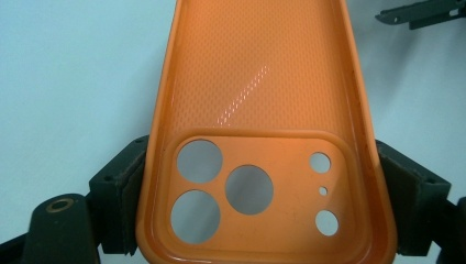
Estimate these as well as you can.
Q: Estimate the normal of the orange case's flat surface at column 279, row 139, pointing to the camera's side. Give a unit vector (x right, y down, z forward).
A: x=0.04, y=-0.39, z=-0.92
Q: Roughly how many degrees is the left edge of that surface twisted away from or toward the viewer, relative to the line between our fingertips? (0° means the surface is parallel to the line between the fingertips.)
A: Toward the viewer by 2°
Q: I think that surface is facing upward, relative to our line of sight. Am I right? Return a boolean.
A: True
